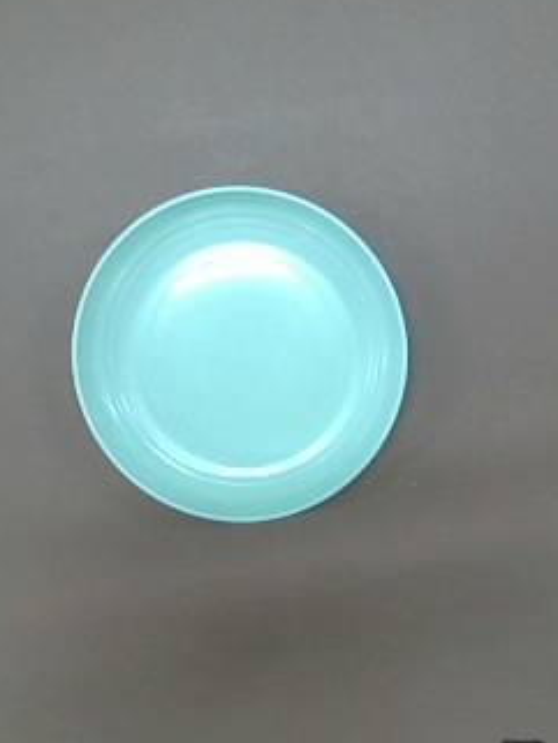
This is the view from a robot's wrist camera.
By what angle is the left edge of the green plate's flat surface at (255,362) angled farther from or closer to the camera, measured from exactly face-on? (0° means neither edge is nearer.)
farther by 3 deg
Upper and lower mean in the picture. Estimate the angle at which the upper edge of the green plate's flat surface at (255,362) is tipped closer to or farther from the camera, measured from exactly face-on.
closer by 4 deg
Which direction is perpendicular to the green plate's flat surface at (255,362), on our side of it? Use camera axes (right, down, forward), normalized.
(-0.03, 0.08, -1.00)
